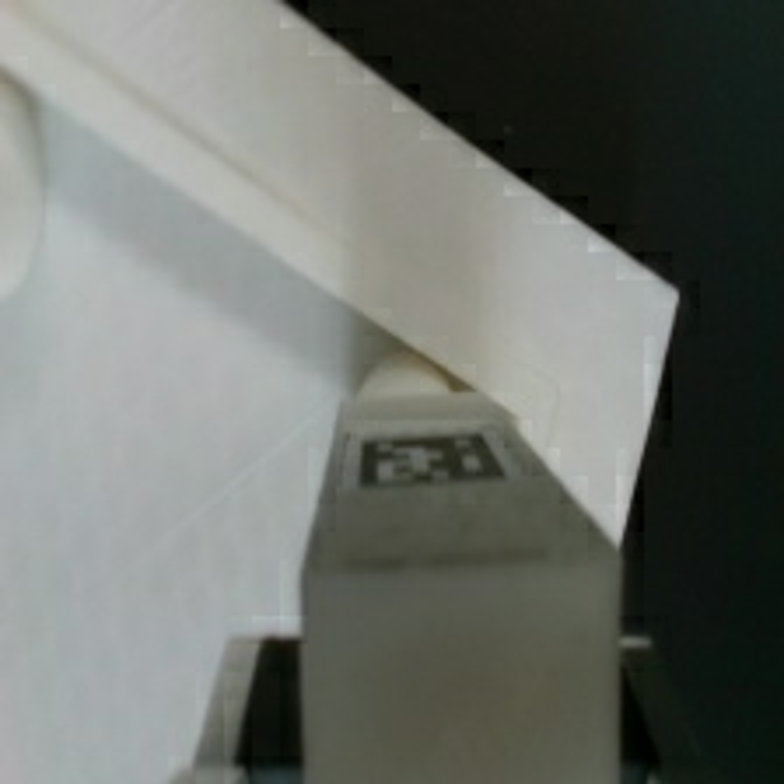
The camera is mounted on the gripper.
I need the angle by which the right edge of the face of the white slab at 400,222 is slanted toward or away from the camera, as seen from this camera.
Away by 3 degrees.

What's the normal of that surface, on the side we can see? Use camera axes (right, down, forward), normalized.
[0.03, 0.17, -0.99]

